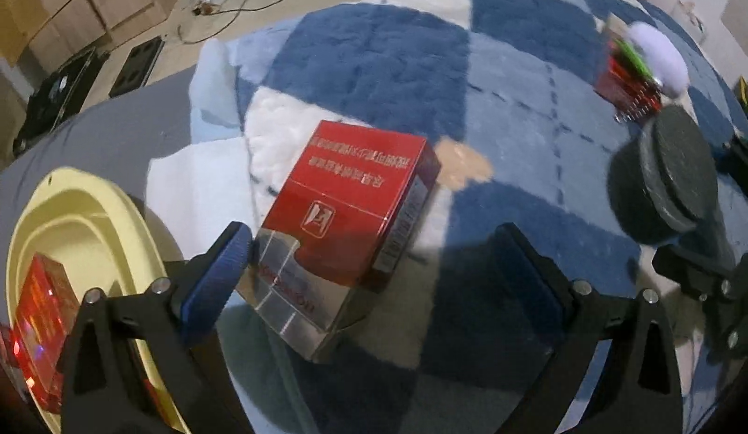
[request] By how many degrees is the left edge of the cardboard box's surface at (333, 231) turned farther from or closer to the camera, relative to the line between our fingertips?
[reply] Farther from the camera by 22°
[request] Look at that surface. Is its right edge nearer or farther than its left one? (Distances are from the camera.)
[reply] Nearer
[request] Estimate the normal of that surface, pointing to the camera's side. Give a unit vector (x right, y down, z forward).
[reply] x=-0.34, y=-0.24, z=-0.91
